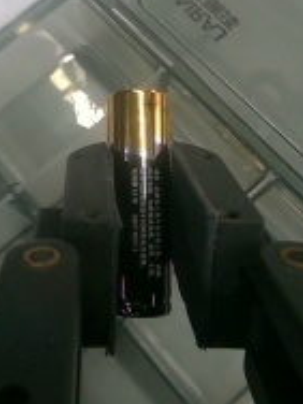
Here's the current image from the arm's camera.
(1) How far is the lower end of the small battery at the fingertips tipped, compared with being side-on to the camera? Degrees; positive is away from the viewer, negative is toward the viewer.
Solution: -3
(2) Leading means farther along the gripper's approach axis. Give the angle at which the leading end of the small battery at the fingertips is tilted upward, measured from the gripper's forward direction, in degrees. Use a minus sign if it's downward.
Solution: 64
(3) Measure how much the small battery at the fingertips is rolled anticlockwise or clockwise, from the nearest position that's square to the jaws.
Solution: anticlockwise by 1 deg
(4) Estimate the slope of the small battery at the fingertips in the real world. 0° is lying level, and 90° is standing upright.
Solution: 9 deg
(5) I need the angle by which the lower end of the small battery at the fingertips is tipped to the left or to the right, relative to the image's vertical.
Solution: right by 2 deg
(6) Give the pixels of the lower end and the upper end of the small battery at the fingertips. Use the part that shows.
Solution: <145, 316> and <139, 90>
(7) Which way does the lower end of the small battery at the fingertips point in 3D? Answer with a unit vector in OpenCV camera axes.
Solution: x=0.02, y=1.00, z=-0.05
